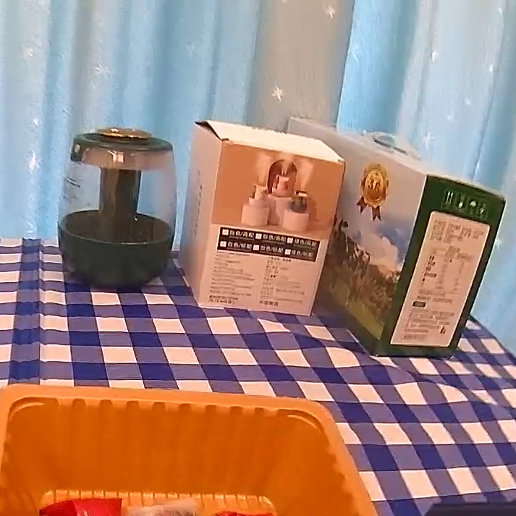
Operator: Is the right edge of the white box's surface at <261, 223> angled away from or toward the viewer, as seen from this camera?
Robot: Away.
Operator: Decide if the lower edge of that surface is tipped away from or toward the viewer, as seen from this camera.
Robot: Away.
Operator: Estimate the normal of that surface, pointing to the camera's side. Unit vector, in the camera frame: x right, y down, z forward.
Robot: [0.26, 0.36, -0.90]
